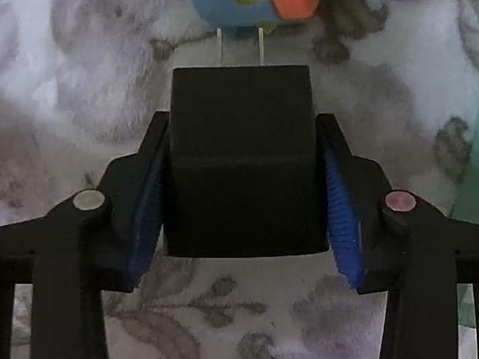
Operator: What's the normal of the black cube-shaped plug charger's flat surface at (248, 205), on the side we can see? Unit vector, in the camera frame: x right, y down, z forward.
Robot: [0.00, 0.27, -0.96]
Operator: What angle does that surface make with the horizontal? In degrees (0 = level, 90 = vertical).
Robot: 10°
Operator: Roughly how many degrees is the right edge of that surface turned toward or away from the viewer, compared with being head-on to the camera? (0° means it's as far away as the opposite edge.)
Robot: 1° away from the viewer
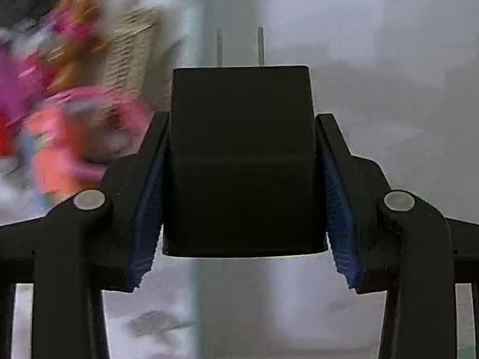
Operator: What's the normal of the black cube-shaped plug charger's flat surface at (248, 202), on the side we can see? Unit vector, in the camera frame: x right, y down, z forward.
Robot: [-0.02, 0.17, -0.99]
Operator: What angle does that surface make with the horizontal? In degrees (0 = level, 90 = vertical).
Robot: 20°
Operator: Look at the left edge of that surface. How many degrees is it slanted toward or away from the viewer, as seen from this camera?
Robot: 0°
